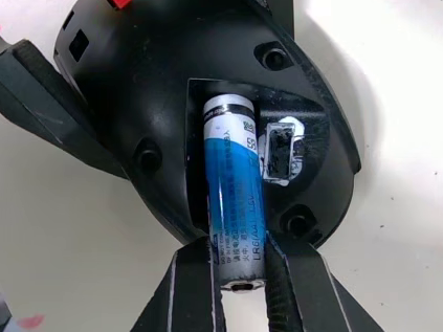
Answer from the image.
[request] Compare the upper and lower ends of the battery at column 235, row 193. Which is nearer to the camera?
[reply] the lower end
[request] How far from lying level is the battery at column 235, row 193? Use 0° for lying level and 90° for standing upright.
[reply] 8°
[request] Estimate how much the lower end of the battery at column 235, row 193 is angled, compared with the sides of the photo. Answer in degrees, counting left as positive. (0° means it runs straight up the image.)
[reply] -4
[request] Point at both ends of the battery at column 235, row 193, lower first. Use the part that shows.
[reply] column 242, row 291 and column 227, row 94
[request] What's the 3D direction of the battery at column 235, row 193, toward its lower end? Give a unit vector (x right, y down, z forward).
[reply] (0.06, 0.92, -0.40)
